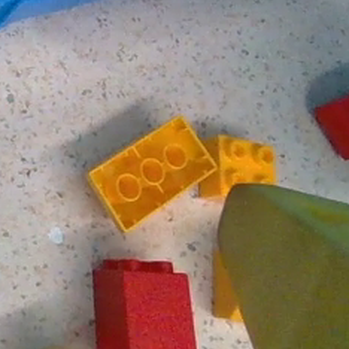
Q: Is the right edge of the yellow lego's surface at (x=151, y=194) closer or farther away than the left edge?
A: farther away
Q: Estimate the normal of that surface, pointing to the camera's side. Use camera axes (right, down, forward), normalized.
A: (0.52, -0.20, -0.83)
